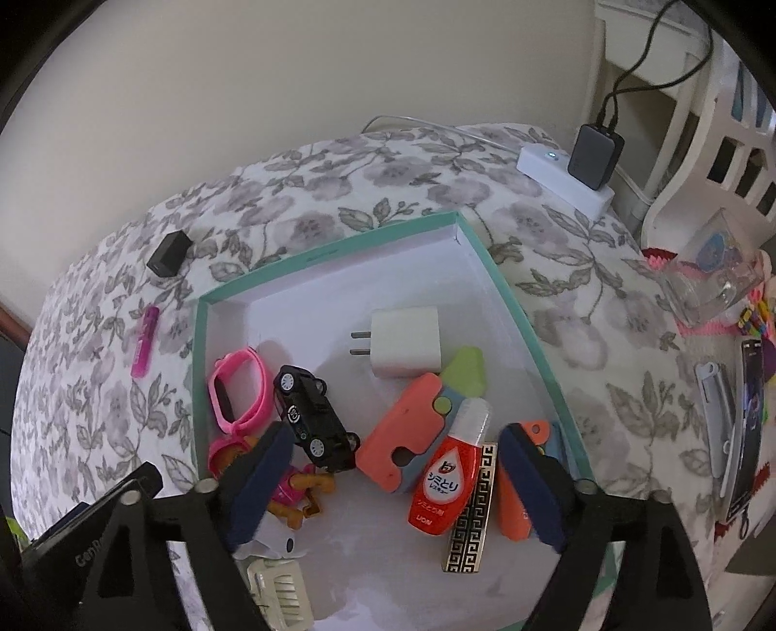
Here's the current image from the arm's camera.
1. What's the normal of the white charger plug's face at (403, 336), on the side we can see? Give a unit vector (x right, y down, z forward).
[-0.13, -0.47, -0.87]
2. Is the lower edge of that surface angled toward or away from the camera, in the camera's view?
toward the camera
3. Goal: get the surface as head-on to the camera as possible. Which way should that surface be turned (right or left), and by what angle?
turn it right by 5°
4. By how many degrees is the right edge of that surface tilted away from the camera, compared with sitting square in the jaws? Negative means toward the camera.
-7
